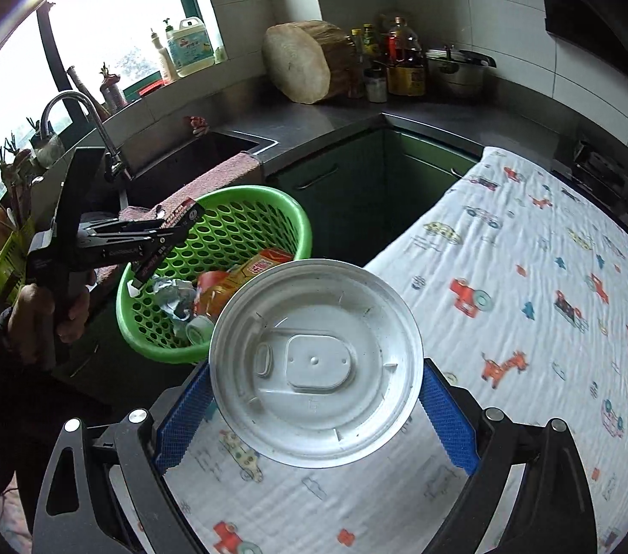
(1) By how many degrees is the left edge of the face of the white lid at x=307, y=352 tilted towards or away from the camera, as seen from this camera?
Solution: 5 deg away
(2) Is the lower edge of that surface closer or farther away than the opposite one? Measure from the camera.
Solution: Closer
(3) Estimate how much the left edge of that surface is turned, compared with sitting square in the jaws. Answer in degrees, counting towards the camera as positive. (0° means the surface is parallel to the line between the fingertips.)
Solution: -4
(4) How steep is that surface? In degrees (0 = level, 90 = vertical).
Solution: 11 deg
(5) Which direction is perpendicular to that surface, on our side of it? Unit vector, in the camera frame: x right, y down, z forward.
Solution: (-0.07, -0.51, -0.86)
